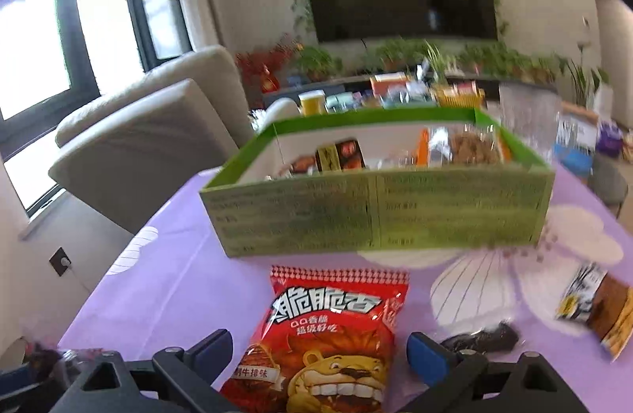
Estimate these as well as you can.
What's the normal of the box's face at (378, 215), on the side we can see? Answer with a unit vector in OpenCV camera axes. (-0.16, 0.51, -0.84)
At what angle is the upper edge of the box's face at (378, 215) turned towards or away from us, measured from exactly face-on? 32° towards
